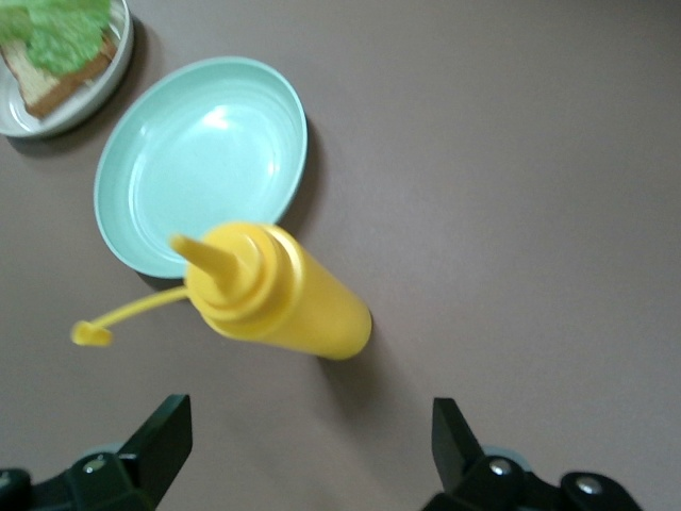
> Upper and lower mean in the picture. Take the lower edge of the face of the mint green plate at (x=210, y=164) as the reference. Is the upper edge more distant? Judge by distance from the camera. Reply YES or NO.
YES
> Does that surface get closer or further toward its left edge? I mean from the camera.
further
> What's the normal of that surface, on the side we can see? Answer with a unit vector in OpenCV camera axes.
(-0.27, -0.28, -0.92)
